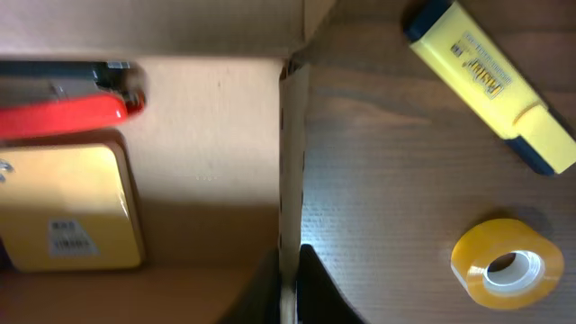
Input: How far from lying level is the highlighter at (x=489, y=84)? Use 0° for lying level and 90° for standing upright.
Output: 1°
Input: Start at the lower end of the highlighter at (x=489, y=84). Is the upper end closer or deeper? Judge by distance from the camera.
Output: closer
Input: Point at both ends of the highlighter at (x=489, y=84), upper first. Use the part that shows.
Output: (x=422, y=7) and (x=565, y=170)
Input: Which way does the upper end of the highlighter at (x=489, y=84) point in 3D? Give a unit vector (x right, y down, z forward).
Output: [-0.74, -0.63, -0.21]
